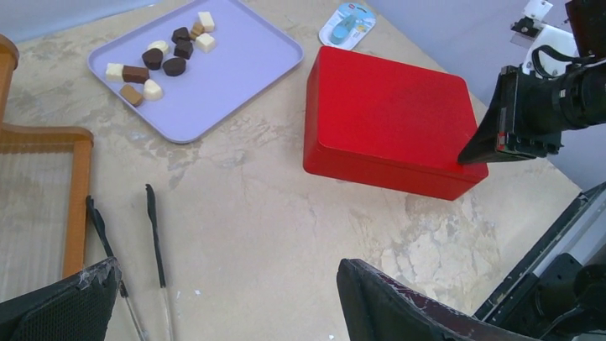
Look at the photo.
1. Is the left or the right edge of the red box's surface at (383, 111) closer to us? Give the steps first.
Normal (right, down, forward): (0.28, -0.53, -0.80)
Result: the left edge
